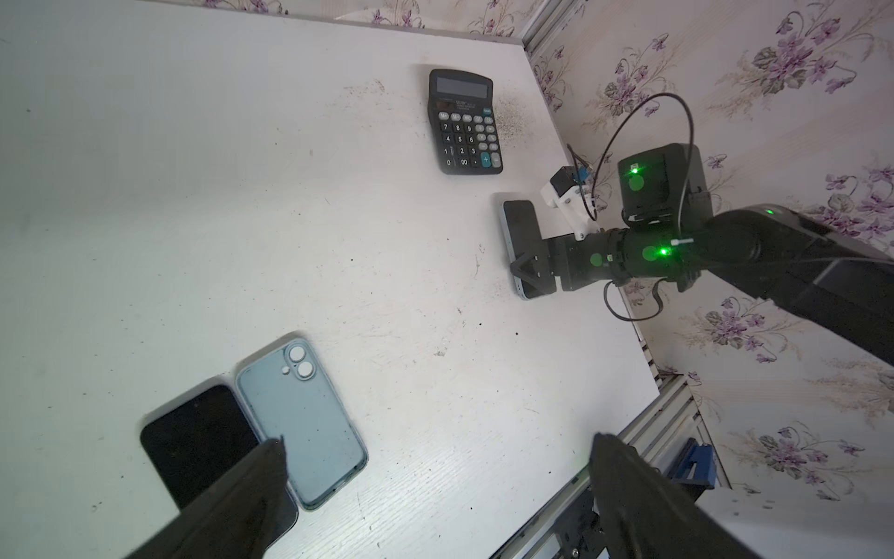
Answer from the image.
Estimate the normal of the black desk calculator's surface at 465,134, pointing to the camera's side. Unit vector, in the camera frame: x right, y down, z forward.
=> [0.47, -0.10, -0.88]
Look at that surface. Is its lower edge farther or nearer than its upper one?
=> nearer
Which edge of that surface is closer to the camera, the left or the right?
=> left
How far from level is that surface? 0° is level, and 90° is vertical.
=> 8°
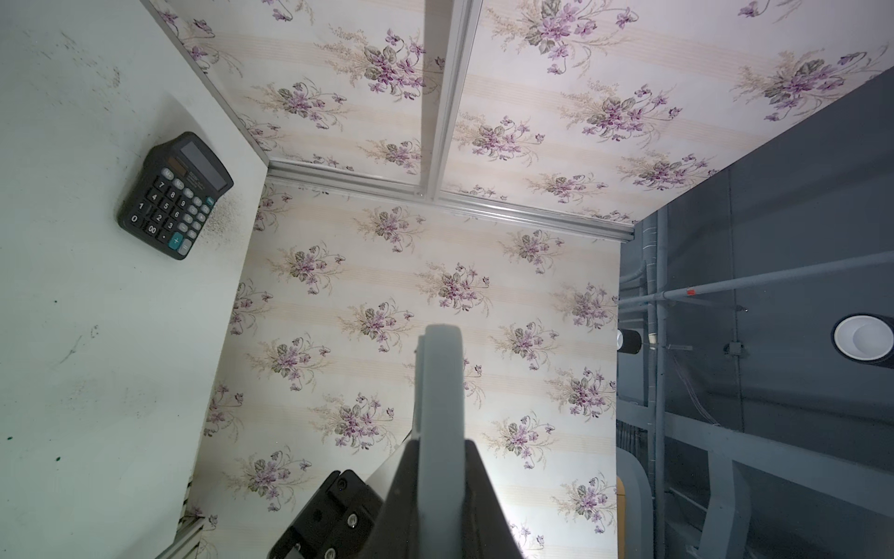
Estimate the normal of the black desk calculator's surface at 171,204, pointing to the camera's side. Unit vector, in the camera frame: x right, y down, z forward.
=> [0.96, 0.26, 0.04]
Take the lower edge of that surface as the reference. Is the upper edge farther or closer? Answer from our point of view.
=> closer
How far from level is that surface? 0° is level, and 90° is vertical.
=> 8°
